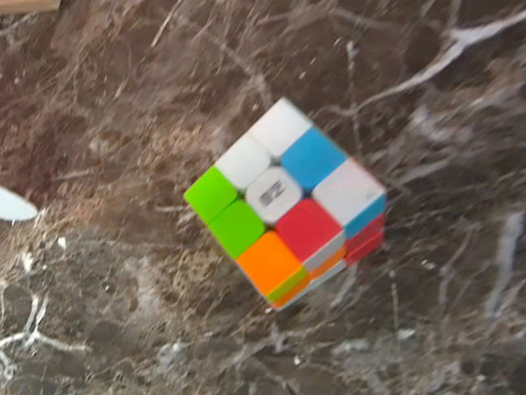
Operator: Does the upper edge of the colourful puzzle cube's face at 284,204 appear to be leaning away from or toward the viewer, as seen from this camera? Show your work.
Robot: Normal (right, down, forward): x=-0.21, y=-0.29, z=-0.93
Result: Away
